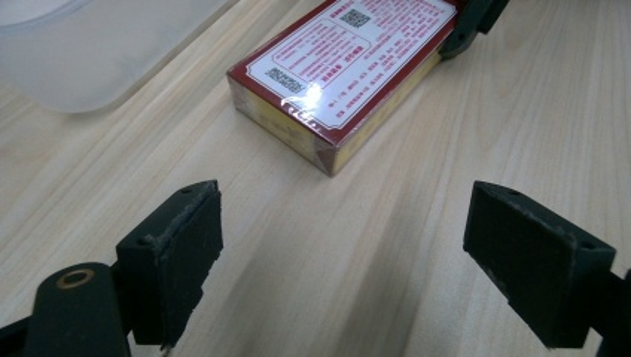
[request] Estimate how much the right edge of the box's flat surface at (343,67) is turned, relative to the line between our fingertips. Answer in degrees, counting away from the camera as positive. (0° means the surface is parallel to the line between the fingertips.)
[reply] 4
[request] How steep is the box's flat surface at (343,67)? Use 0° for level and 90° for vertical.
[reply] 2 degrees
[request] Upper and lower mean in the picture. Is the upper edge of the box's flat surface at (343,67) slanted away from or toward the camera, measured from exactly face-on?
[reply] away
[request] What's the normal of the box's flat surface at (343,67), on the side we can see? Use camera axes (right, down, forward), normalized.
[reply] x=0.06, y=-0.44, z=-0.89
